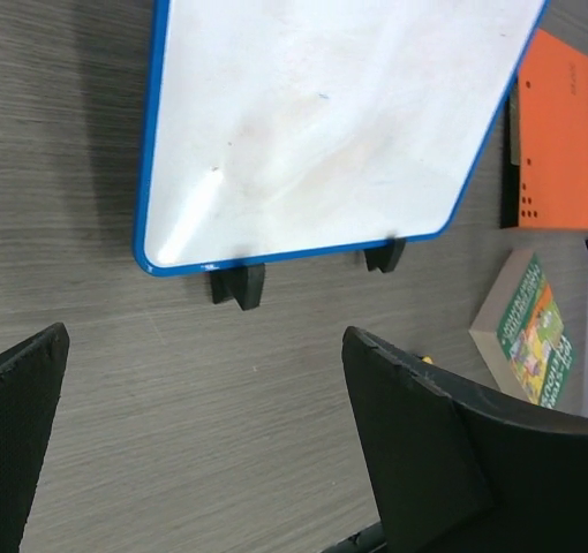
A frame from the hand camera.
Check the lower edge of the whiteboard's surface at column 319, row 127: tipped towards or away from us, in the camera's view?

away

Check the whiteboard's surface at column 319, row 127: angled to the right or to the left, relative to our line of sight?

right

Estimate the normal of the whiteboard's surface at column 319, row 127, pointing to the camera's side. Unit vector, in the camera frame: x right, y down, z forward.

x=0.61, y=0.48, z=-0.63

